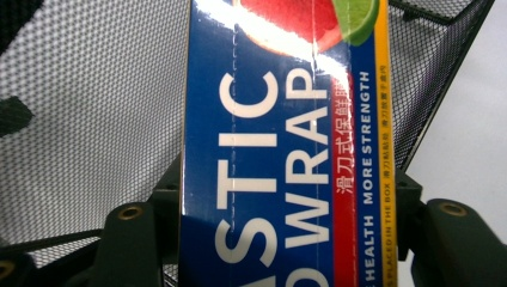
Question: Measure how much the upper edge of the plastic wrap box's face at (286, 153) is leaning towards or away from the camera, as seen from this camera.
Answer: 3° away

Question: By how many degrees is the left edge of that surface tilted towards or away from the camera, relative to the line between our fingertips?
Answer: 2° away

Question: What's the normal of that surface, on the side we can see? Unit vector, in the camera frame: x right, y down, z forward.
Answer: [-0.03, -0.09, -1.00]

